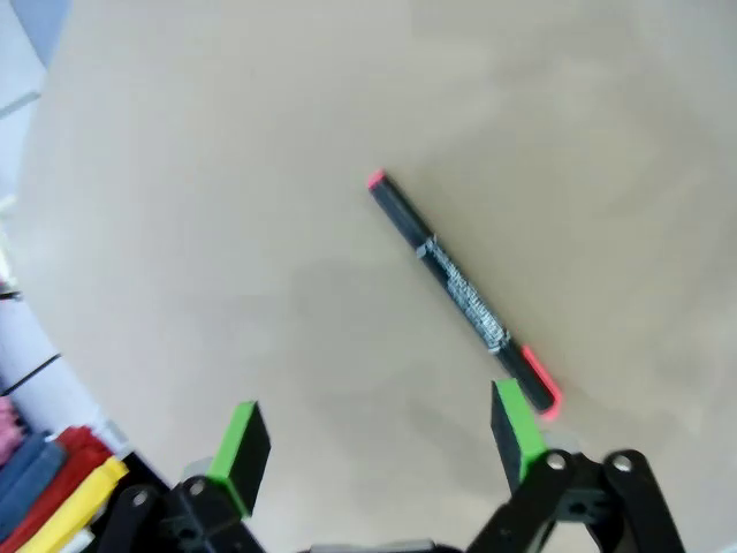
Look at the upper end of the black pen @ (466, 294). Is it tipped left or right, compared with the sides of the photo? Left.
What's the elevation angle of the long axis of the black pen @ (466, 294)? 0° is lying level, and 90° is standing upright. 1 deg.
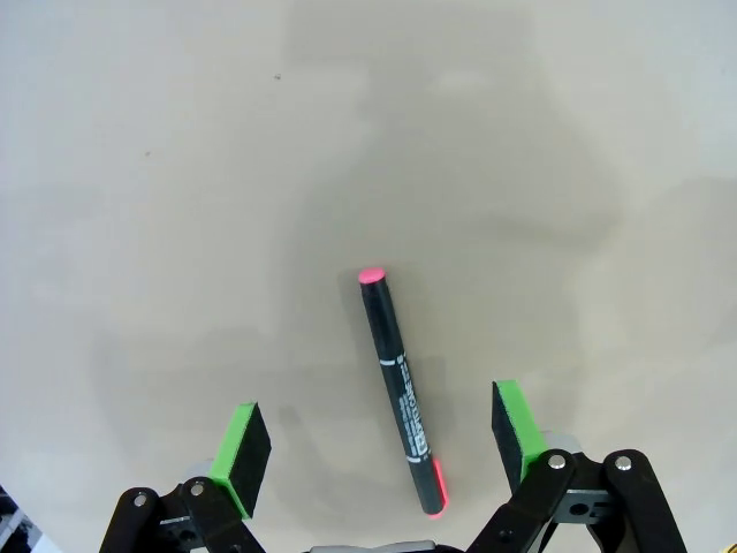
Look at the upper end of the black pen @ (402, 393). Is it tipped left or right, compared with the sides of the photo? Left.
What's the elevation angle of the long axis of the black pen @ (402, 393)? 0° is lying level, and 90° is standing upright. 0 deg.
